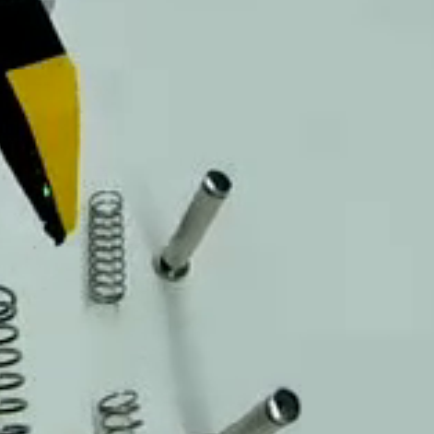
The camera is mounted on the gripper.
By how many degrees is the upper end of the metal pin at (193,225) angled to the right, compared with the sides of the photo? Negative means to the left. 29
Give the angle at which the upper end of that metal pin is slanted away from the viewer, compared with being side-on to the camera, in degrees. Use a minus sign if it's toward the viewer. -48
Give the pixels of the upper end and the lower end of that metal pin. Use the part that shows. (221,172) and (164,277)
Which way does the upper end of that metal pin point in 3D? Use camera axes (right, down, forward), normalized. x=0.36, y=-0.60, z=-0.71
